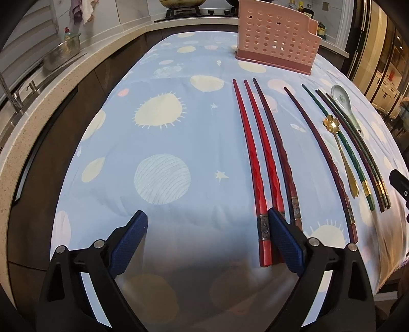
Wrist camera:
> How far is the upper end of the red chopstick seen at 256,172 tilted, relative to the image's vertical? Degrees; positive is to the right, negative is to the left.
-10
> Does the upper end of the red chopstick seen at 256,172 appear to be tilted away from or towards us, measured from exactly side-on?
Away.
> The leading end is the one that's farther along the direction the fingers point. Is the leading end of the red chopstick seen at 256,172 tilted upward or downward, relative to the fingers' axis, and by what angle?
44° up.
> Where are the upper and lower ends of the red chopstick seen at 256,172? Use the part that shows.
233,79 and 266,266
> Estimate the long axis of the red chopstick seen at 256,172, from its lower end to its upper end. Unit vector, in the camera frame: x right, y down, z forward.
x=0.00, y=-0.86, z=0.51
